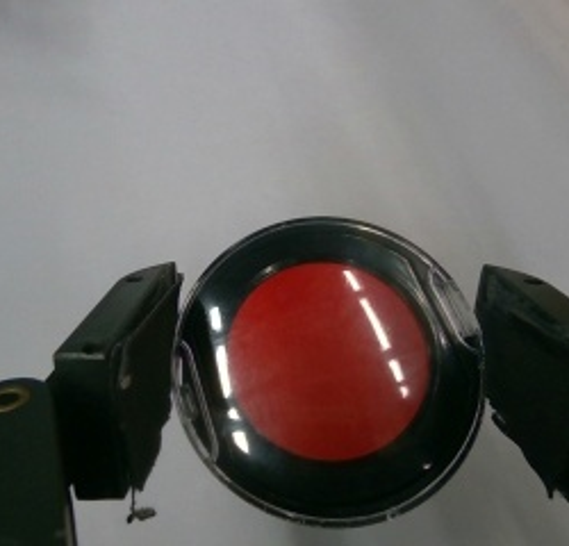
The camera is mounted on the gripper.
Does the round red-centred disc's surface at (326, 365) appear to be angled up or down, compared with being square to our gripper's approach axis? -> Up.
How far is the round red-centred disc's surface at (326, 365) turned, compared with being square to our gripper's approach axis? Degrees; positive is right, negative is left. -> -1
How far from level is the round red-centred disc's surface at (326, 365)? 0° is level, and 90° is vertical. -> 2°.
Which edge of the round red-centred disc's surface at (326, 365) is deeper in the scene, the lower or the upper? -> The upper edge.
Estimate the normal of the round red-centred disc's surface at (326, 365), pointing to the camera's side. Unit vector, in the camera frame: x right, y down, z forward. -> (0.01, -0.41, -0.91)
